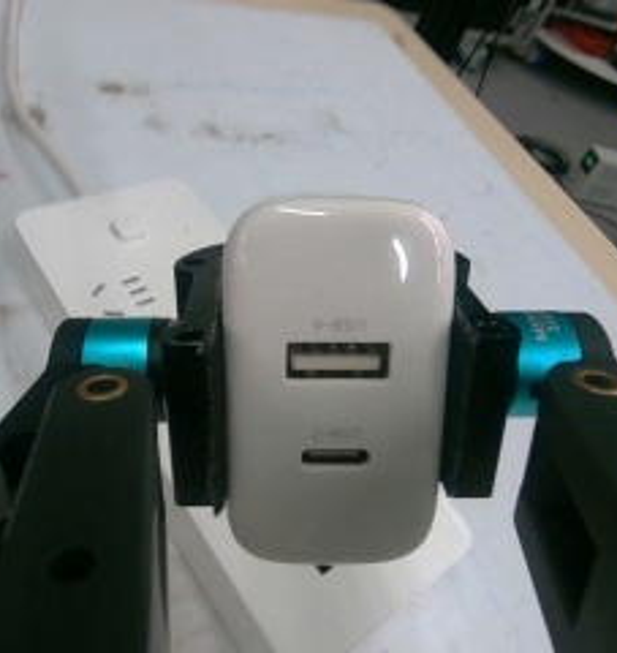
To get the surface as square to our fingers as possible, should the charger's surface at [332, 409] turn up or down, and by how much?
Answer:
Turn it down by 2°.
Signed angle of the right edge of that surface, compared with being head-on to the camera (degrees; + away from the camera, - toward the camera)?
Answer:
6
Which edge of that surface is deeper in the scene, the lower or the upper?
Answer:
Lower.
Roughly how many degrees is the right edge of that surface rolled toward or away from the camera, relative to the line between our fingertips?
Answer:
Toward by 1°.
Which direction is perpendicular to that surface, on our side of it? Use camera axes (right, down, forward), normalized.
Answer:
x=0.06, y=0.28, z=-0.96
